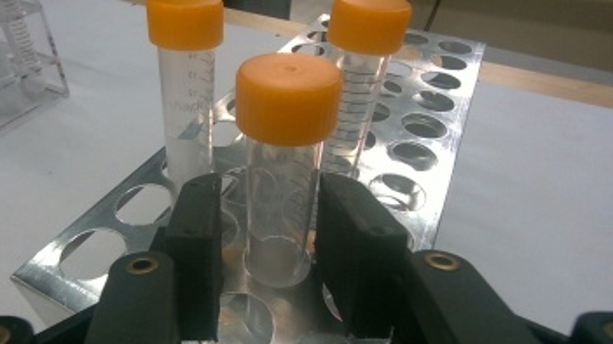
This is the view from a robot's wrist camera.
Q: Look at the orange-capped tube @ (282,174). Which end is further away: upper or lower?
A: the lower end
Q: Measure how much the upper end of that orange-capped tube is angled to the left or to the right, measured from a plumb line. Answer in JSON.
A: {"direction": "left", "degrees": 3}
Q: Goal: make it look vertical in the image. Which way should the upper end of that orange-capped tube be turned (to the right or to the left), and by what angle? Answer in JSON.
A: {"turn": "left", "degrees": 3}
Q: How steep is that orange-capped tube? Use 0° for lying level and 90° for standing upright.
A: 87 degrees
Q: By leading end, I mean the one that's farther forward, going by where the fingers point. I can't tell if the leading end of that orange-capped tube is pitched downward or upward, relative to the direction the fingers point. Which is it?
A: down
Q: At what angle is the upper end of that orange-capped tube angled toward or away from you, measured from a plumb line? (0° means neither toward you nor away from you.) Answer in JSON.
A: {"direction": "away", "degrees": 2}
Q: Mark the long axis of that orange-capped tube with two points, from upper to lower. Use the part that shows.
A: (289,54) and (275,287)
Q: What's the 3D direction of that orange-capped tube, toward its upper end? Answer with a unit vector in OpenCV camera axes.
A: [0.08, -0.79, -0.61]
